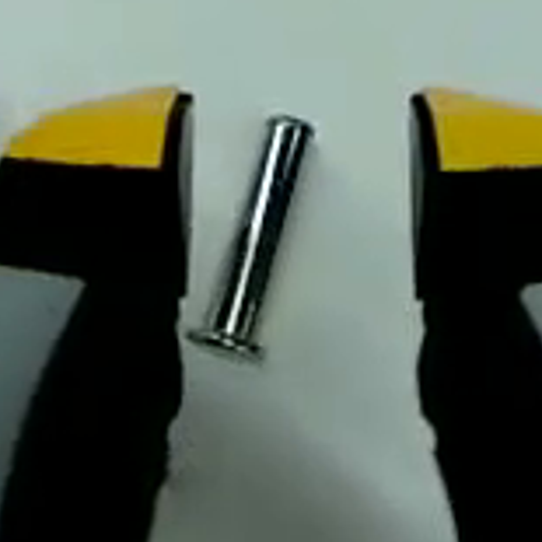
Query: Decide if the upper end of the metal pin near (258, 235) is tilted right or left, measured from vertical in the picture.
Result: Right
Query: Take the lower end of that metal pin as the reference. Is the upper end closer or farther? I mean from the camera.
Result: Farther
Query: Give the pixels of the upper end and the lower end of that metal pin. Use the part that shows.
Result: (292, 117) and (222, 352)
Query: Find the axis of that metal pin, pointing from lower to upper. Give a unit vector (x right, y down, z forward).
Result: (0.25, -0.94, 0.22)
